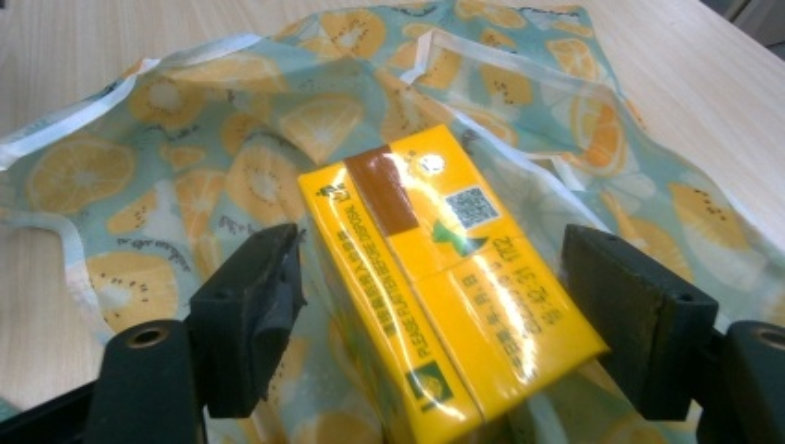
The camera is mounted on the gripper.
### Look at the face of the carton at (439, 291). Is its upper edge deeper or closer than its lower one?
deeper

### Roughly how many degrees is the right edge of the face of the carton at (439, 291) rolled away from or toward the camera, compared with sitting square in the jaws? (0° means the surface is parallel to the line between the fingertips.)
1° toward

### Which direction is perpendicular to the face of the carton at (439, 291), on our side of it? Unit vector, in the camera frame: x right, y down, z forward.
x=-0.01, y=-0.52, z=-0.85

